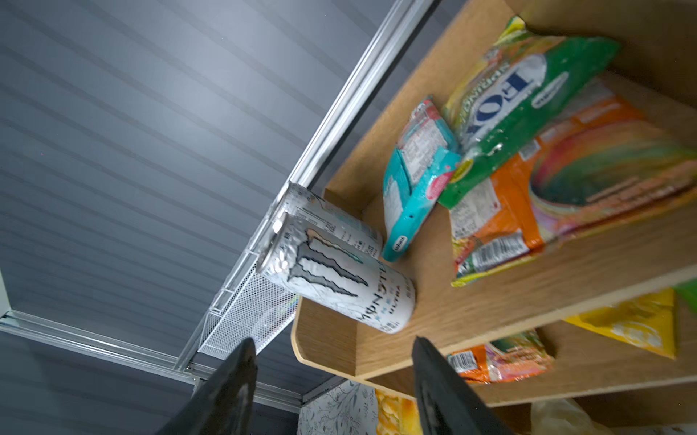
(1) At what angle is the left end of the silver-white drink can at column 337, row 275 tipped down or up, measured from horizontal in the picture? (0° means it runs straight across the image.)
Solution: 27 deg up
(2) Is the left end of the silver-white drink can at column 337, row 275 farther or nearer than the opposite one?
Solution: nearer
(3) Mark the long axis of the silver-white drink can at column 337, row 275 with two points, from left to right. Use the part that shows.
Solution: column 267, row 240 and column 412, row 312
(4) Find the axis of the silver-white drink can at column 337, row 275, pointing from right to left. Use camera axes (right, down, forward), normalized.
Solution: (-0.82, -0.46, -0.35)
